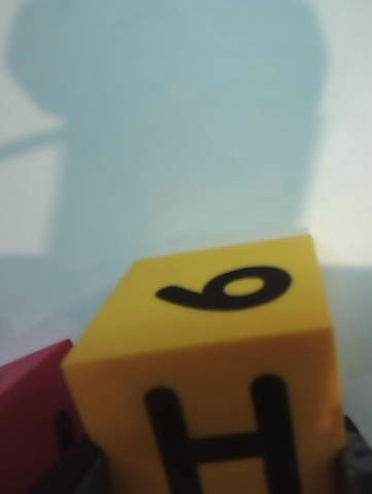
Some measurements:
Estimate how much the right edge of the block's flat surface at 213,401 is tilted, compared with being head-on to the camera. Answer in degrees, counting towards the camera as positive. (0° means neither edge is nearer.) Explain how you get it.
Normal (right, down, forward): [-0.13, 0.29, -0.95]
Result: 5
